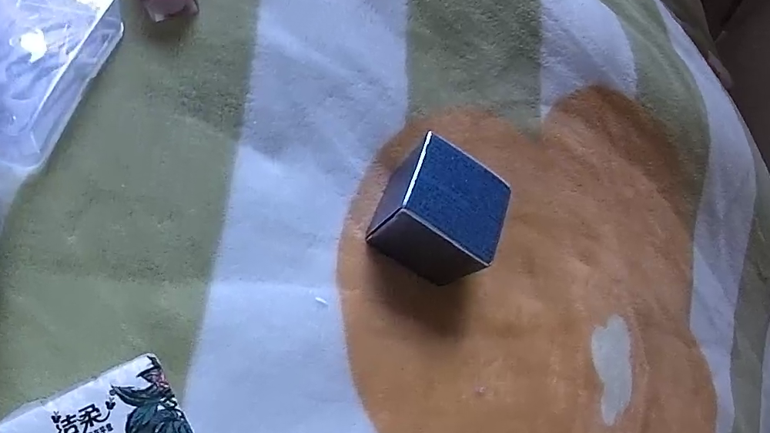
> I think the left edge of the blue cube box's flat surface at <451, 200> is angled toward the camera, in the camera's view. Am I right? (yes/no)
Yes
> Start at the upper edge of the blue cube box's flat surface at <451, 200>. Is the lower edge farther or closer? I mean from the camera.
Closer
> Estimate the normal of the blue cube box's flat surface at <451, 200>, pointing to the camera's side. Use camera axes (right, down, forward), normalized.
x=0.39, y=-0.32, z=-0.86
